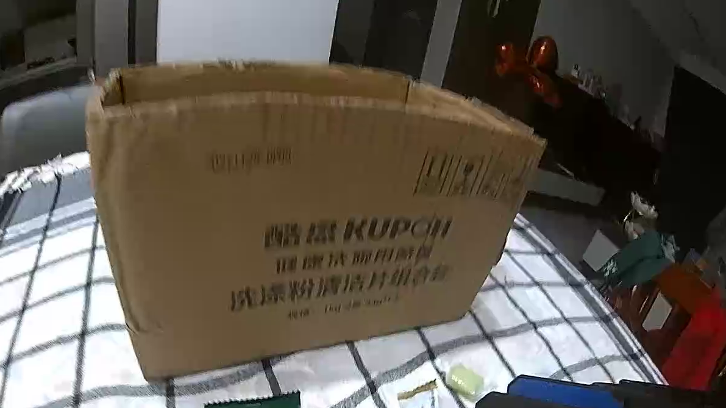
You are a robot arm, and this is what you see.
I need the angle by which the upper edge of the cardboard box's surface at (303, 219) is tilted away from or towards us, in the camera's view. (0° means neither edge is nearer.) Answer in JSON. {"direction": "towards", "degrees": 33}
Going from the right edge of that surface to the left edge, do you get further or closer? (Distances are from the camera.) Closer
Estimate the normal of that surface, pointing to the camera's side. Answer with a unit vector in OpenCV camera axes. (0.44, 0.49, -0.75)
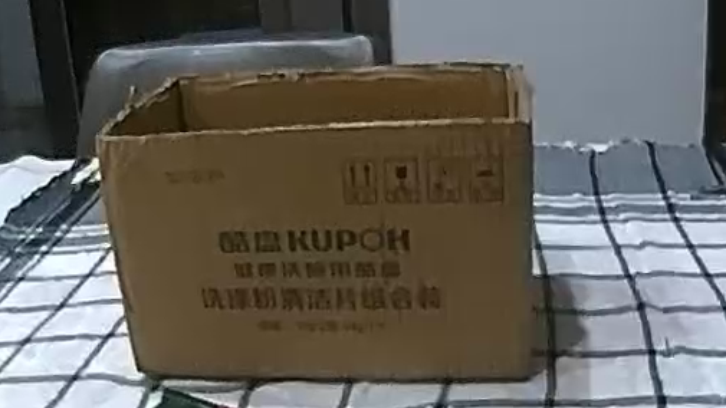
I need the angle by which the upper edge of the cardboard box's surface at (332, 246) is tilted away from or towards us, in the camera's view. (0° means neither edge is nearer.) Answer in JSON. {"direction": "towards", "degrees": 25}
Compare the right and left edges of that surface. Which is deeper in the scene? The left edge
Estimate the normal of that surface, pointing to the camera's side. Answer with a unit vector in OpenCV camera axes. (-0.13, 0.38, -0.92)
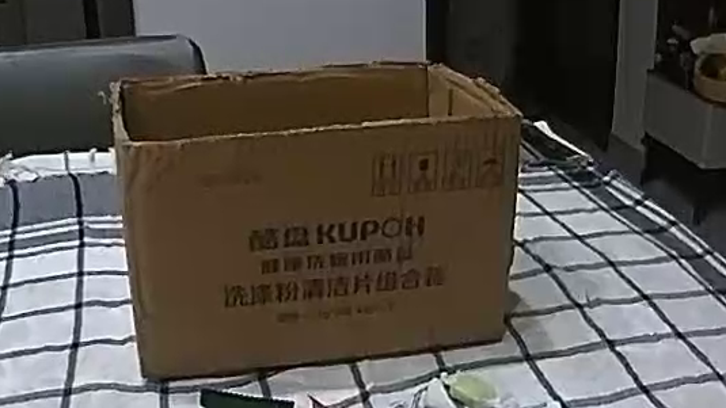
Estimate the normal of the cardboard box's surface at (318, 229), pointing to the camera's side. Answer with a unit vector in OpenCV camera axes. (0.27, 0.39, -0.88)
